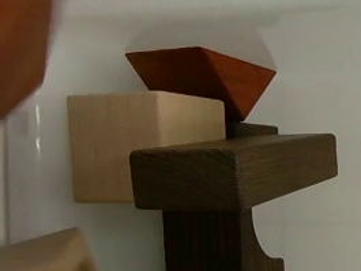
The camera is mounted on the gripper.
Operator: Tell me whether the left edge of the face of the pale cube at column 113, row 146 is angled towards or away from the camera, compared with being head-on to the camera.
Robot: Away from the camera
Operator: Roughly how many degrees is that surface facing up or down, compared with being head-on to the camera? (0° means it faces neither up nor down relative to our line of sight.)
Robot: 8 degrees down
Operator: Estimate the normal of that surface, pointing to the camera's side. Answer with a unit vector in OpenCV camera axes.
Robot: x=-0.50, y=0.09, z=-0.86
